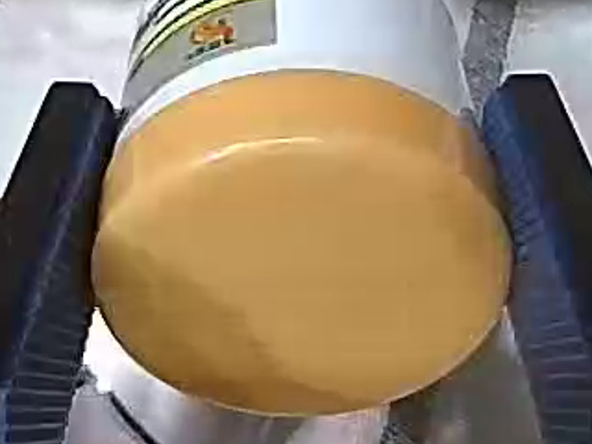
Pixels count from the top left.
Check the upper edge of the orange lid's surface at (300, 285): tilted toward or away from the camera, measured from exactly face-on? toward the camera
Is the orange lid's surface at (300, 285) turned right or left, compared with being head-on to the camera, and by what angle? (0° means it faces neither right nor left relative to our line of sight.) 2° right
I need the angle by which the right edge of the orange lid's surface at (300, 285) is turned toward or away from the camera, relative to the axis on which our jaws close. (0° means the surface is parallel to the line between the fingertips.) 1° away from the camera
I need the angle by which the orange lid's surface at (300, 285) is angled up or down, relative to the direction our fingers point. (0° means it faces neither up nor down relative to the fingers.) 4° down
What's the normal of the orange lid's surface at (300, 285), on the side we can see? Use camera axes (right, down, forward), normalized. [0.02, 0.63, -0.77]
